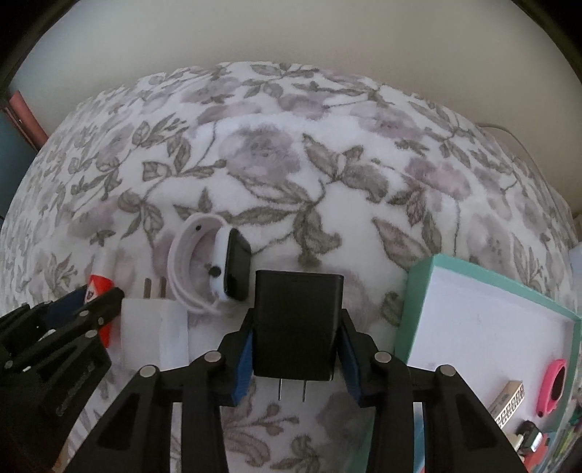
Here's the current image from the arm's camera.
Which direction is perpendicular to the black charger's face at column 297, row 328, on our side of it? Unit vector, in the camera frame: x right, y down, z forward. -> (-0.06, -0.26, -0.96)
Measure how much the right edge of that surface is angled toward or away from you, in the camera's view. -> 2° toward me.
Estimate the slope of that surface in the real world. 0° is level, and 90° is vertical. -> 8°.
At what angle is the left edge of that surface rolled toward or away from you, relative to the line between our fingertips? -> 3° away from me.
